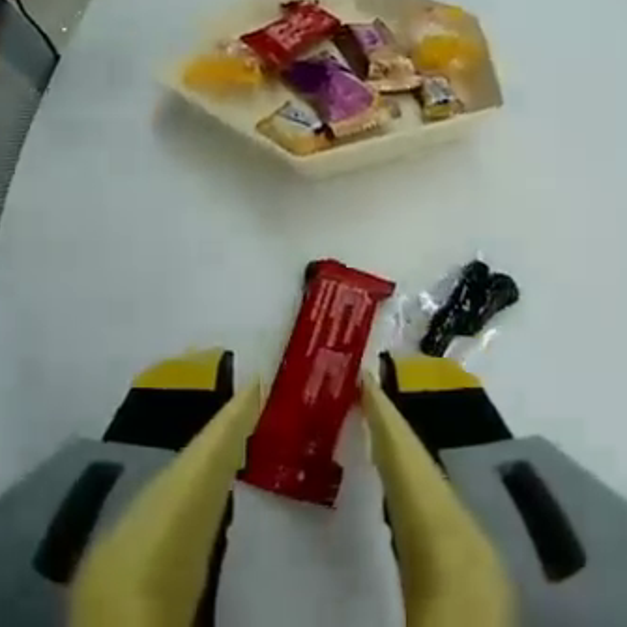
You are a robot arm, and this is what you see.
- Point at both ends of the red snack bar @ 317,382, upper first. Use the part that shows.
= 350,265 and 280,495
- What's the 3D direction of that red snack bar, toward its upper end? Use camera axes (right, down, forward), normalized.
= [0.28, -0.93, 0.25]
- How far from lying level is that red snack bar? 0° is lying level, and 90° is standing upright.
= 5°
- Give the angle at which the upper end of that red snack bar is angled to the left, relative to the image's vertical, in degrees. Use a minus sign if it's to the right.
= -17
